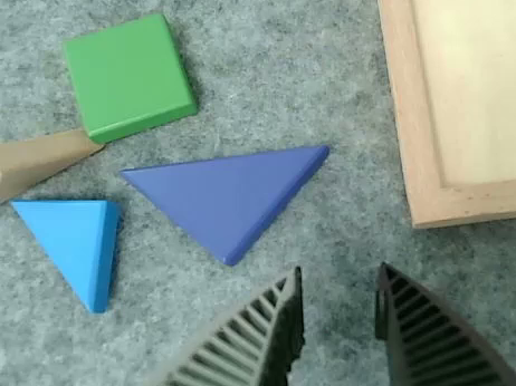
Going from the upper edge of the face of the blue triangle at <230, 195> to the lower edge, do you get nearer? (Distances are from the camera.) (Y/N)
Y

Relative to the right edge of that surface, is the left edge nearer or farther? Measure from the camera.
farther

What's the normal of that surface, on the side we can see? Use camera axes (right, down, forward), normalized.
[-0.23, -0.26, -0.94]

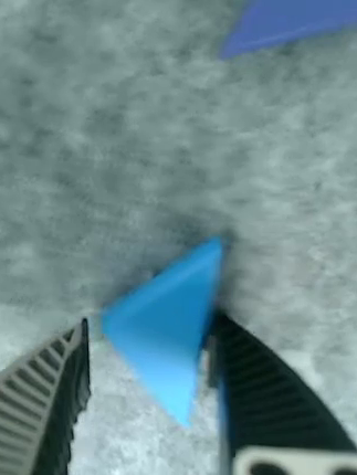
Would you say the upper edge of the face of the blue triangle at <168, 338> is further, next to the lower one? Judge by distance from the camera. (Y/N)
N

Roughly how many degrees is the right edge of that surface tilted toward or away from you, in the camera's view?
6° toward me

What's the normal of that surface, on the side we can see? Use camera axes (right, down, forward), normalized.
[-0.07, 0.33, -0.94]

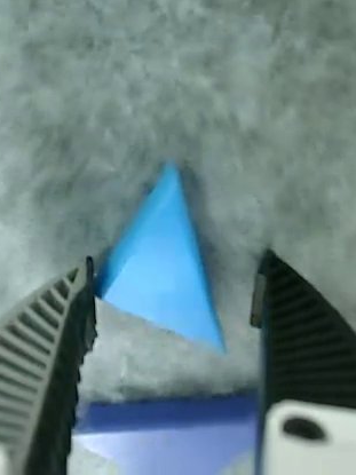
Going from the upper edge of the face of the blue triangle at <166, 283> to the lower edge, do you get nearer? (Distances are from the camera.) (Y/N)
N

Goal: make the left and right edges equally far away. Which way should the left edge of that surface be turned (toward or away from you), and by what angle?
turn it 3° toward me

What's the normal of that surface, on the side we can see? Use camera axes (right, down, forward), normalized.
[-0.03, 0.43, -0.90]

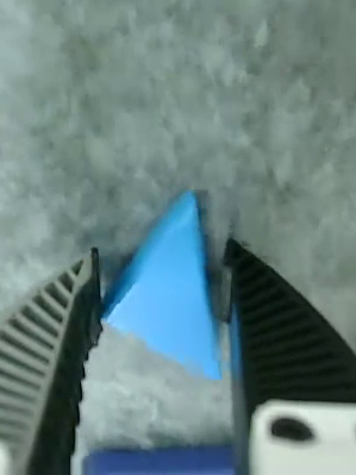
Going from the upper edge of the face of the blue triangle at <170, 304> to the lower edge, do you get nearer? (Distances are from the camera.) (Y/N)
N

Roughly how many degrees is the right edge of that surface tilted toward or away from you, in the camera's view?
4° away from me

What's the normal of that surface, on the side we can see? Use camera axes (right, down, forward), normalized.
[0.07, 0.47, -0.88]

